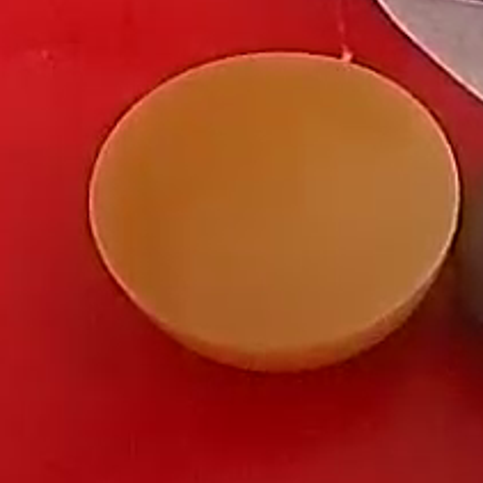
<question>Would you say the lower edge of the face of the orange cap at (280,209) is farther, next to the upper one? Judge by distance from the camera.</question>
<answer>no</answer>
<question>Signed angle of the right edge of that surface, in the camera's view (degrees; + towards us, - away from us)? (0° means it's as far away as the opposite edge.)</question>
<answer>5</answer>
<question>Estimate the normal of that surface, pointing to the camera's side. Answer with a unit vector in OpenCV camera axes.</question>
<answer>x=-0.10, y=-0.40, z=-0.91</answer>
